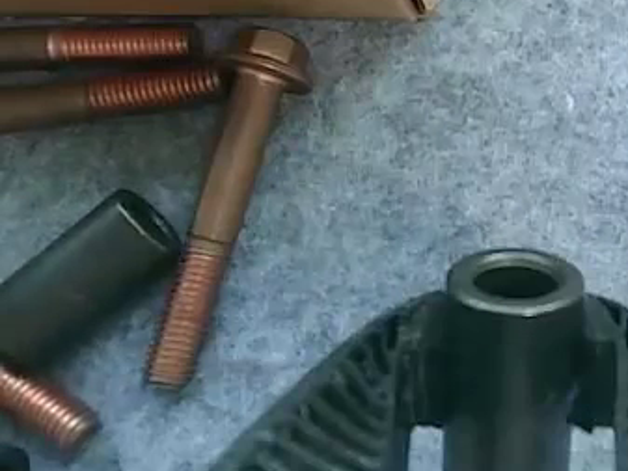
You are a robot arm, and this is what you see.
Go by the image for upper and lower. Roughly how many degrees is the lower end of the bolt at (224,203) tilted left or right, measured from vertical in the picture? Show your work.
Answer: Ends: lower (166,387); upper (278,31)
Result: 17 deg left
